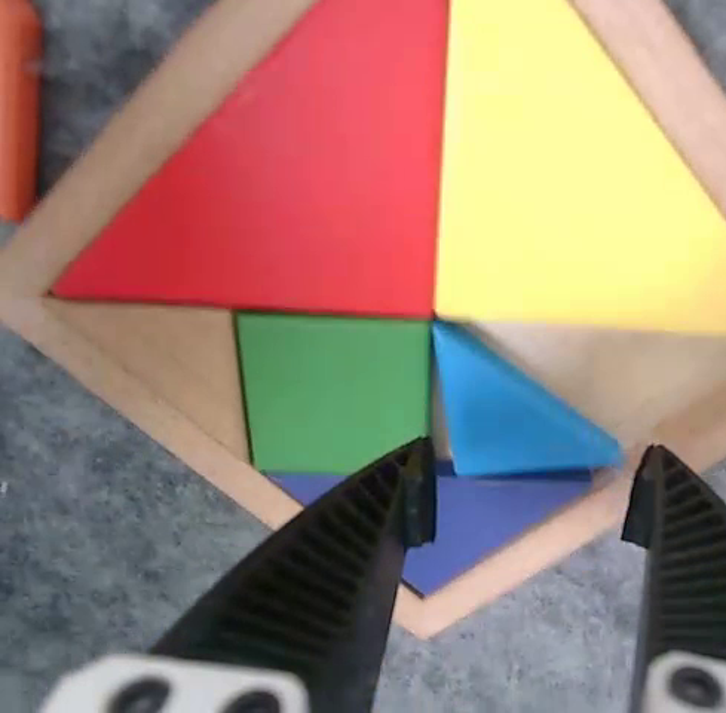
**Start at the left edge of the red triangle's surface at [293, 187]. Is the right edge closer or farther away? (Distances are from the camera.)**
Closer.

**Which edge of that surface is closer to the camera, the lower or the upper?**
The upper edge.

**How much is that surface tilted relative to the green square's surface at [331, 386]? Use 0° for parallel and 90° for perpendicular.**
1°.

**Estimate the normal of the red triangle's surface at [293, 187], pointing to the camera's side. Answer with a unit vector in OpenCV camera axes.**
x=-0.19, y=0.44, z=-0.88

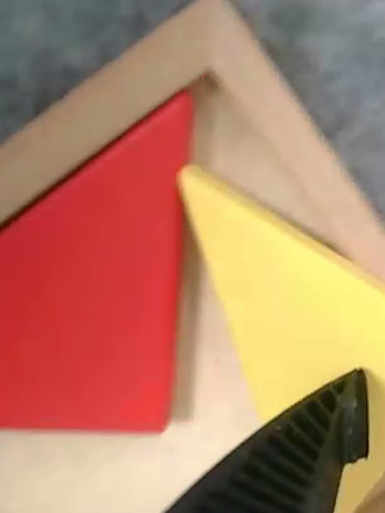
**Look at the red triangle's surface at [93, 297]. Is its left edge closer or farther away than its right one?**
Farther away.

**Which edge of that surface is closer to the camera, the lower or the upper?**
The upper edge.

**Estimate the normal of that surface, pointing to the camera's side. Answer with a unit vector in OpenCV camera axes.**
x=-0.11, y=0.23, z=-0.97

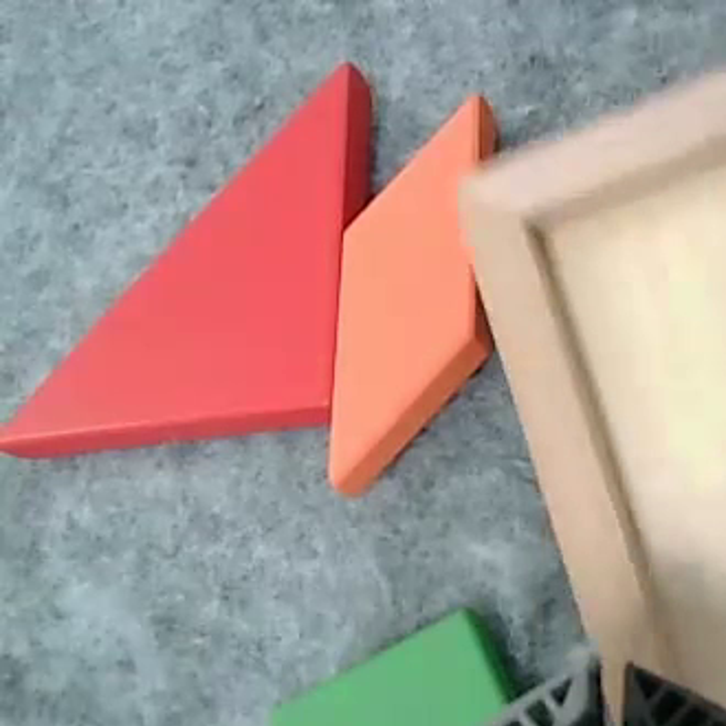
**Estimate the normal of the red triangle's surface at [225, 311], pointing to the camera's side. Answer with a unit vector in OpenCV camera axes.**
x=-0.49, y=-0.37, z=-0.79

